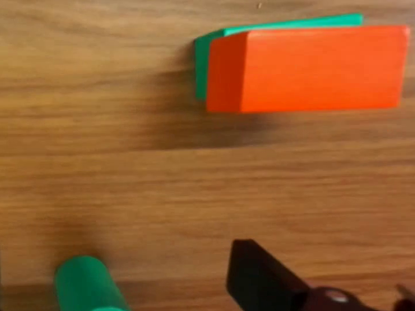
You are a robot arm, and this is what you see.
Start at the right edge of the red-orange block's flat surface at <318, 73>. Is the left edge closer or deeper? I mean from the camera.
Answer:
Closer.
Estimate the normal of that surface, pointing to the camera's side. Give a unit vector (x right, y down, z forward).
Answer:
[0.36, 0.21, -0.91]
